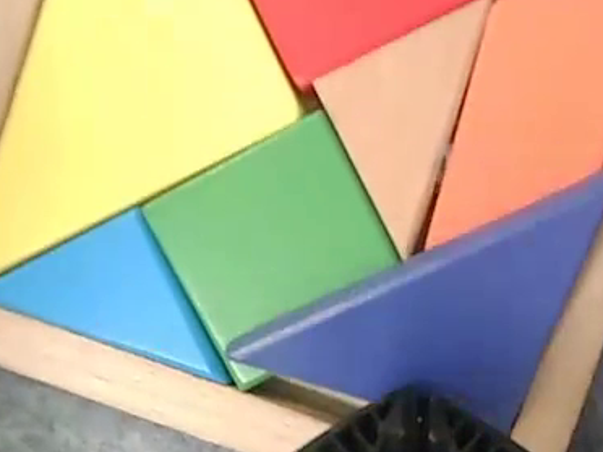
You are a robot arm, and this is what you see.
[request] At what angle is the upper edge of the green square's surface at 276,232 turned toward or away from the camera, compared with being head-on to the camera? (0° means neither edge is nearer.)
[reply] 3° away
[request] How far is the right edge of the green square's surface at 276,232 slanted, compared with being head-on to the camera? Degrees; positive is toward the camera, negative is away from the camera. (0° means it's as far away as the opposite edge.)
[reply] 19
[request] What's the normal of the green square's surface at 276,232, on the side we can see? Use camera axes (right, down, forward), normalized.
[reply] [-0.29, -0.06, -0.96]
